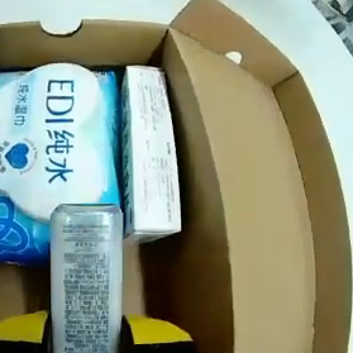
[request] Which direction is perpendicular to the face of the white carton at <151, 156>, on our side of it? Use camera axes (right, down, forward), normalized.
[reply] [0.34, -0.34, -0.87]
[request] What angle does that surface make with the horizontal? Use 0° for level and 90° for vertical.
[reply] 3 degrees
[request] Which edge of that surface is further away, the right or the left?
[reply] the right edge
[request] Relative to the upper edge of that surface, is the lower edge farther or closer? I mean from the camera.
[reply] closer
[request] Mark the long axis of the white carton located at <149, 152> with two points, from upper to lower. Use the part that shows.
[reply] <140, 65> and <152, 240>
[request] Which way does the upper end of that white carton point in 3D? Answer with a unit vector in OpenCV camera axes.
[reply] [-0.08, -0.94, 0.33]
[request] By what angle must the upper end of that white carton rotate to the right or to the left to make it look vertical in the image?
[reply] turn it 4 degrees to the right
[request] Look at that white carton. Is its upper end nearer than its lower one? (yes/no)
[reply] no
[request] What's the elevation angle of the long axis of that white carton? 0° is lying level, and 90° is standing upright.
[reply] 1 degree
